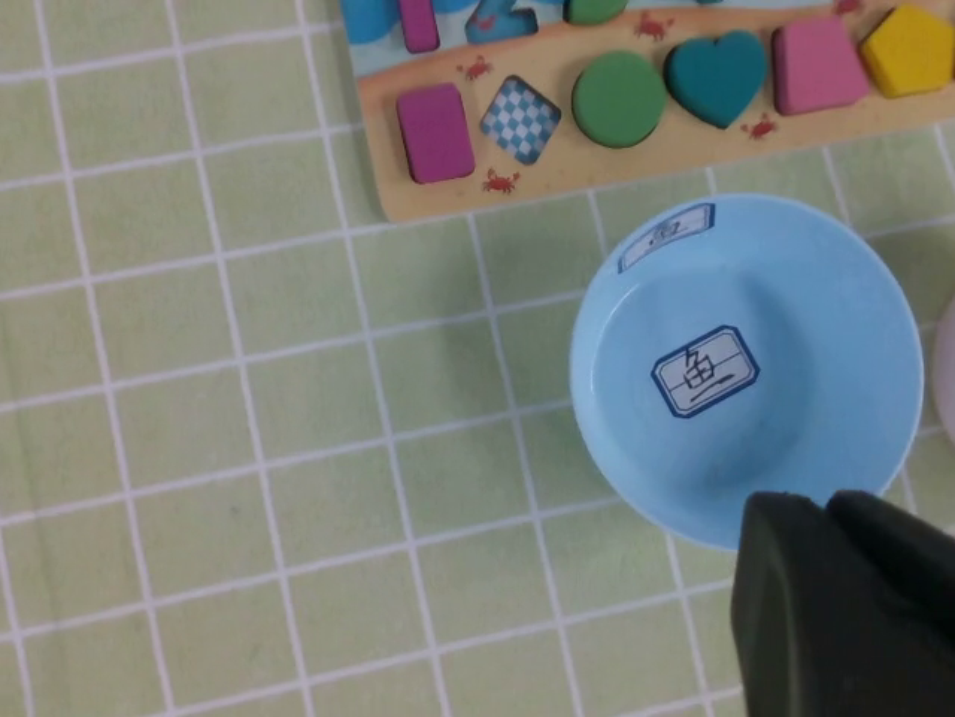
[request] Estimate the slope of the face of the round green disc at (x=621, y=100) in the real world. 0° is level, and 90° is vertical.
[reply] 0 deg
